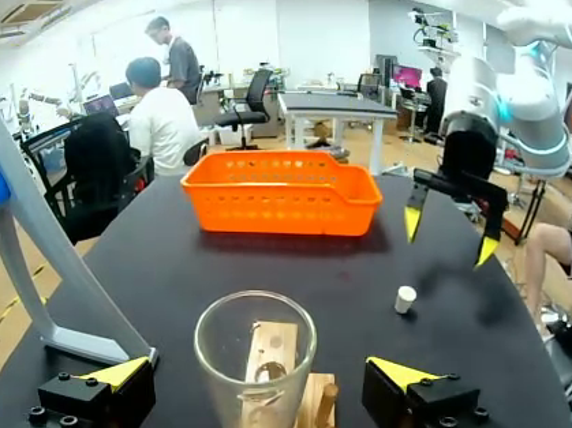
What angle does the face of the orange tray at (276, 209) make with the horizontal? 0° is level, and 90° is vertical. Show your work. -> Normal (right, down, forward): [-0.07, 0.62, -0.78]
Up: [-0.01, -0.87, -0.50]
Result: 81 deg
